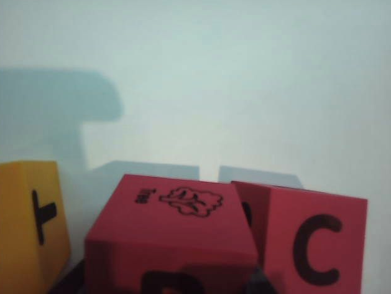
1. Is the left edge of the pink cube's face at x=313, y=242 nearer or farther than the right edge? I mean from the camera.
Nearer
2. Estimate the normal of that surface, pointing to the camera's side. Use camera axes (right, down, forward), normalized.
(0.22, -0.05, -0.97)
